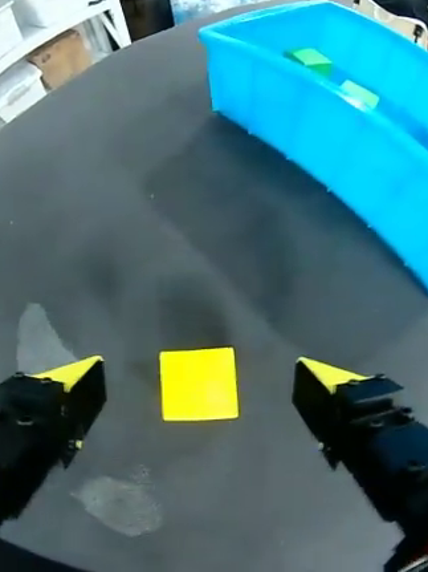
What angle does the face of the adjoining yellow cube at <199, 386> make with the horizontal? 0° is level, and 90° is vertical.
3 degrees
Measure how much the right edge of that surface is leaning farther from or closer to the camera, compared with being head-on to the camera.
Closer to the camera by 3 degrees
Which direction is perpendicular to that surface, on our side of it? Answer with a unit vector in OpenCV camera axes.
x=0.00, y=-0.23, z=-0.97
